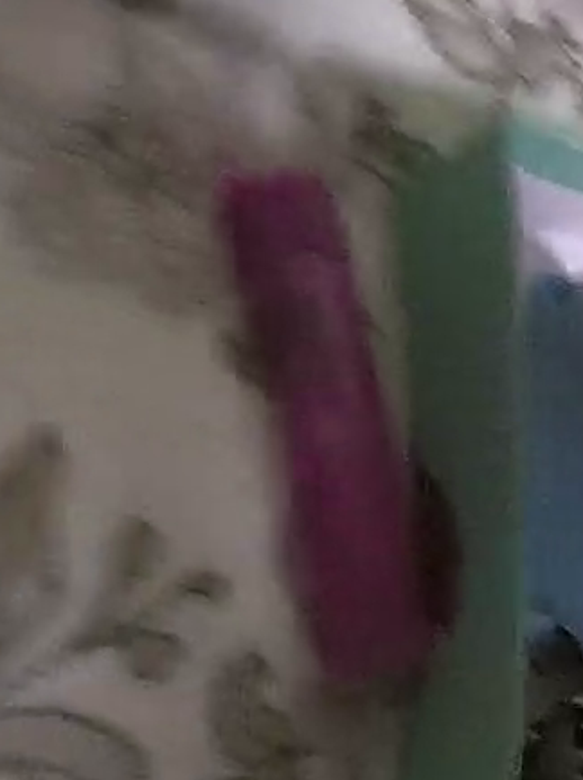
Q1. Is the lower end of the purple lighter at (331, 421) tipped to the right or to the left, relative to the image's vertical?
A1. to the right

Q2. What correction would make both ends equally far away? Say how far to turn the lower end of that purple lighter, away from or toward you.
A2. turn it 2° toward me

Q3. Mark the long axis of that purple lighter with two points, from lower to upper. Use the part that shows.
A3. (371, 684) and (266, 162)

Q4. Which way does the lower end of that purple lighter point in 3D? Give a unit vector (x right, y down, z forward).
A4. (0.23, 0.97, 0.00)

